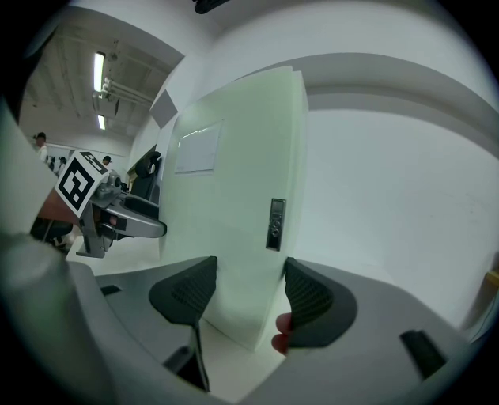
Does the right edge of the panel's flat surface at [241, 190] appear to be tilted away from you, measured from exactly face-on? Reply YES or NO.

NO

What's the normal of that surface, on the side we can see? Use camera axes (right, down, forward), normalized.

(-0.53, -0.07, -0.85)

